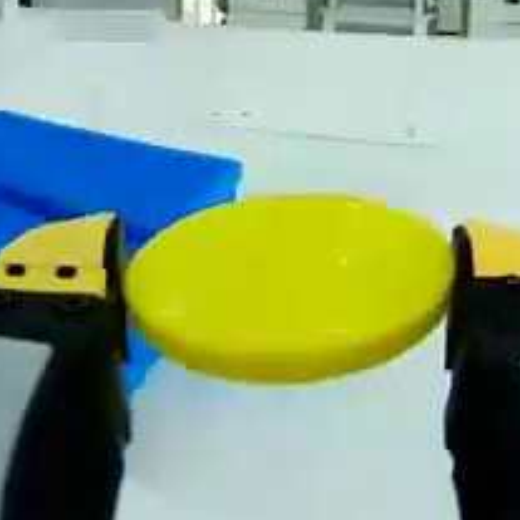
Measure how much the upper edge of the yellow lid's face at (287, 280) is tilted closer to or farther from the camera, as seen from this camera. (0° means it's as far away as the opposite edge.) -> 50 degrees farther
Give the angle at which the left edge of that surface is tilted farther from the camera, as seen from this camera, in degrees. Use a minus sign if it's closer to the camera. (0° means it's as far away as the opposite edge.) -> 1
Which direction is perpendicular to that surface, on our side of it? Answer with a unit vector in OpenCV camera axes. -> (-0.03, -0.79, -0.62)
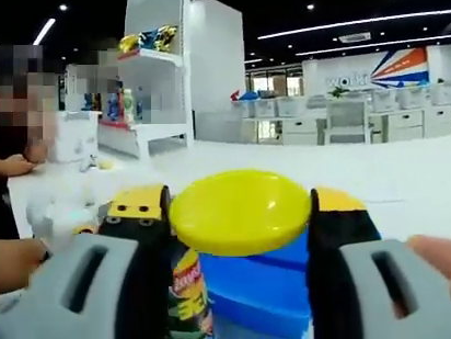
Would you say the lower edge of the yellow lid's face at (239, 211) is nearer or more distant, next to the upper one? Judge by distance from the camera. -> Nearer
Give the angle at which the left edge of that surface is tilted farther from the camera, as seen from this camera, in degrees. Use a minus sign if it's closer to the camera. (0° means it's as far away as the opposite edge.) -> 3
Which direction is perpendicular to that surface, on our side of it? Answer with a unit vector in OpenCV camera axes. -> (-0.06, -0.81, -0.58)
